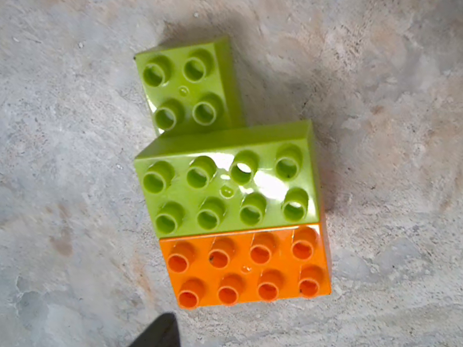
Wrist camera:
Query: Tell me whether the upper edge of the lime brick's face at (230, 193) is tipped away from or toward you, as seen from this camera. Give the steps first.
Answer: Normal (right, down, forward): x=-0.26, y=0.44, z=-0.86
Result: Toward me.
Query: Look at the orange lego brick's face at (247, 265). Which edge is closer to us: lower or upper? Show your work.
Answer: Normal (right, down, forward): x=-0.25, y=0.45, z=-0.86
Result: The upper edge.
